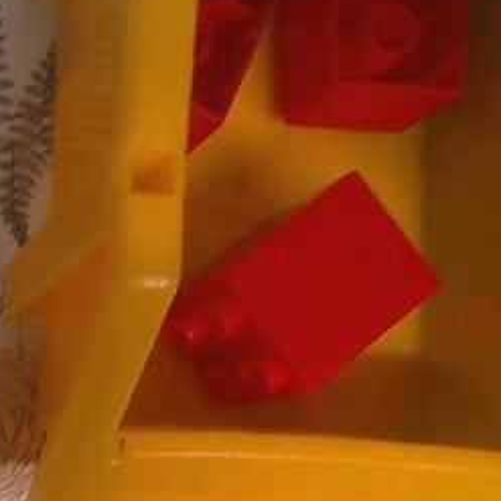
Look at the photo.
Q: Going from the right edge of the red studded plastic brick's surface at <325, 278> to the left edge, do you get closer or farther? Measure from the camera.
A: closer
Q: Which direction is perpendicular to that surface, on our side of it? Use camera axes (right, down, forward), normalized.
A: [0.48, -0.26, -0.84]
